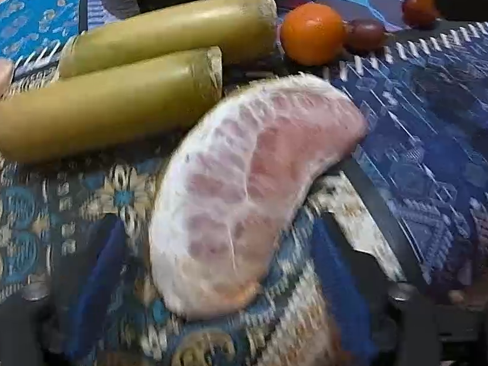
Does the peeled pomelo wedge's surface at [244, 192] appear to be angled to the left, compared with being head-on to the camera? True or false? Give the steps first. Normal (right, down, forward): x=0.27, y=-0.28, z=-0.92
Result: false
